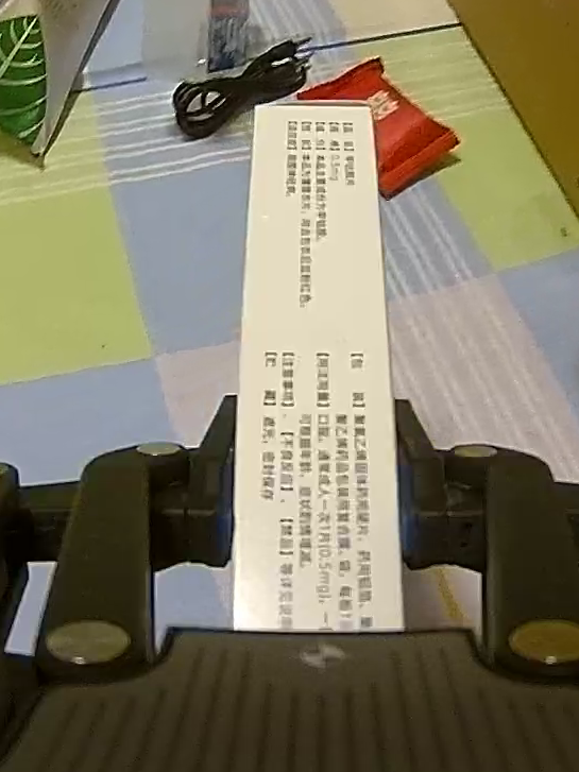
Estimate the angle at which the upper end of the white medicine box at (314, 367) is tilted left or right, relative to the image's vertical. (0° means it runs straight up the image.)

0°

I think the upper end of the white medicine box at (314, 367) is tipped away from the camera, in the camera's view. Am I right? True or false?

true

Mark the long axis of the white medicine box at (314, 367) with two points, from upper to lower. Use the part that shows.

(316, 101) and (312, 632)

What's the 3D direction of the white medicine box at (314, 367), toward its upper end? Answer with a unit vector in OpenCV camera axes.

(0.02, -0.91, 0.41)

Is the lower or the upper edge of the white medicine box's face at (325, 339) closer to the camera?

lower

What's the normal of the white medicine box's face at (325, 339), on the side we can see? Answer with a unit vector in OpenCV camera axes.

(-0.01, -0.41, -0.91)

